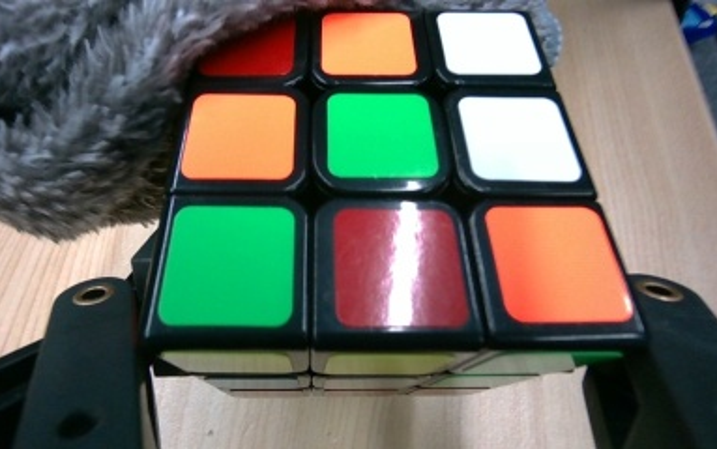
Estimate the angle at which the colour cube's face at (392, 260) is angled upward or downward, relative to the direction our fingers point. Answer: 43° upward
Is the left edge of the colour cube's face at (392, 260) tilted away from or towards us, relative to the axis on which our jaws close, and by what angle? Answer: 0°
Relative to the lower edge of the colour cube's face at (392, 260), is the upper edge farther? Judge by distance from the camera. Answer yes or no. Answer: yes
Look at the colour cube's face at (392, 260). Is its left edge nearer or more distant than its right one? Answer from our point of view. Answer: nearer
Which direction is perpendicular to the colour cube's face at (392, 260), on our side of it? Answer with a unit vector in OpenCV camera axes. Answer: [0.08, -0.43, -0.90]
